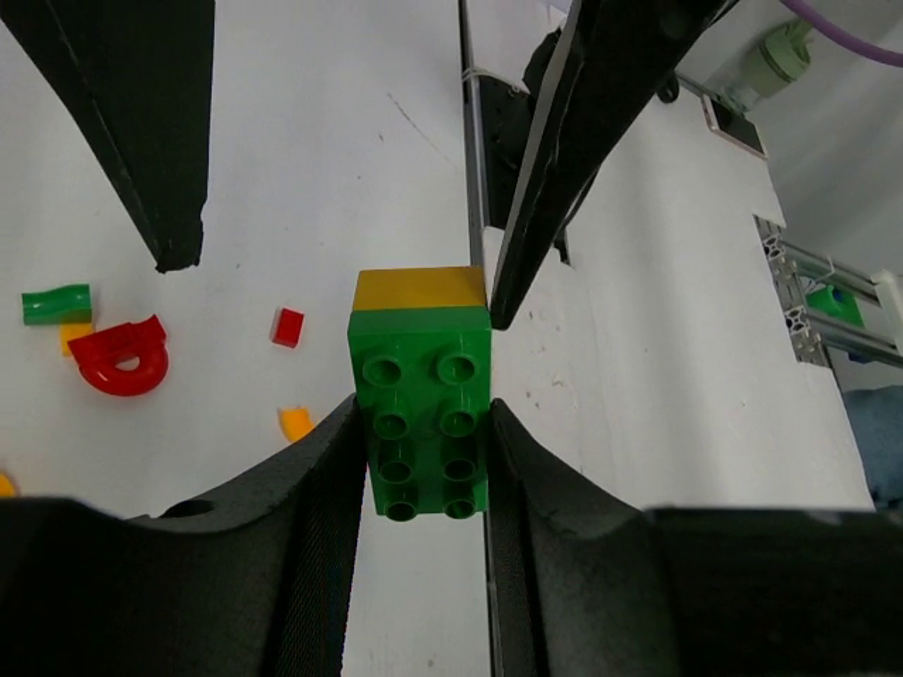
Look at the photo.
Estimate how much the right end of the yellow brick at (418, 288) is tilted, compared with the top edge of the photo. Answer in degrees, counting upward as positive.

3

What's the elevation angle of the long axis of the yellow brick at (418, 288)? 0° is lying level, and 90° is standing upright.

30°.

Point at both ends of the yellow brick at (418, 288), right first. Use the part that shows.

(485, 285) and (351, 292)

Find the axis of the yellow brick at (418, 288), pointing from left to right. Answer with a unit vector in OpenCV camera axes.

[1.00, -0.06, 0.03]

